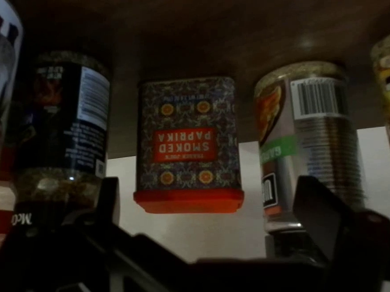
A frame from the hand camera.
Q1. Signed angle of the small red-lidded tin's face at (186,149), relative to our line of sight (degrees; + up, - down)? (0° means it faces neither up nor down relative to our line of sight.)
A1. 20

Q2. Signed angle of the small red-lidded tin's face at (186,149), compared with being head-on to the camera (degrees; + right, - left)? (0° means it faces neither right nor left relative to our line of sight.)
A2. -4

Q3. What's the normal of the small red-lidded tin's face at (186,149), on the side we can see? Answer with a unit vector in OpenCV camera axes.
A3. (-0.05, -0.35, -0.94)

